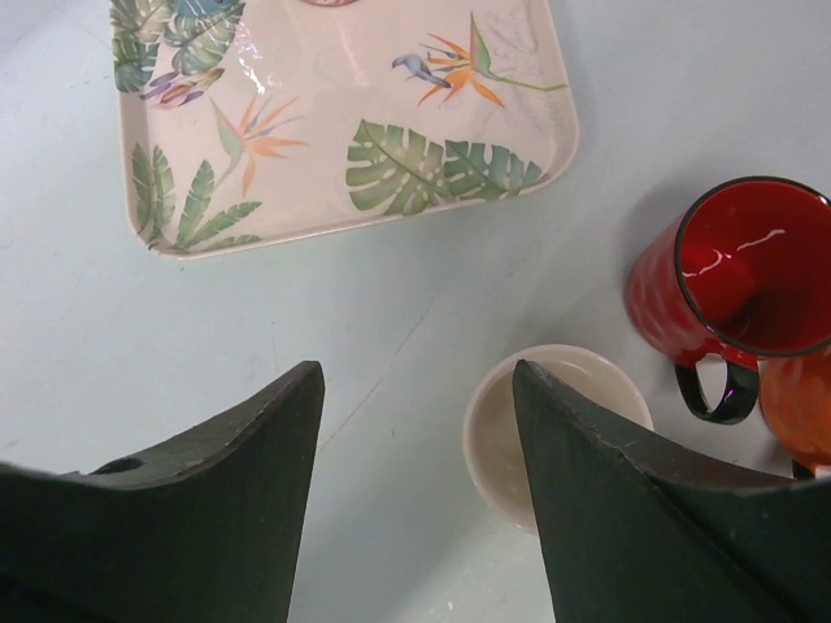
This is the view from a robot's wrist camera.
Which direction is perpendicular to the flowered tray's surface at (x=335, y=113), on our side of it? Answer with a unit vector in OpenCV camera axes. (-0.08, -0.16, -0.98)
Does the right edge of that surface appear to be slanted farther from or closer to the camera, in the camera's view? Closer to the camera
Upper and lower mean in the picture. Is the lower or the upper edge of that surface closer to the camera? The lower edge
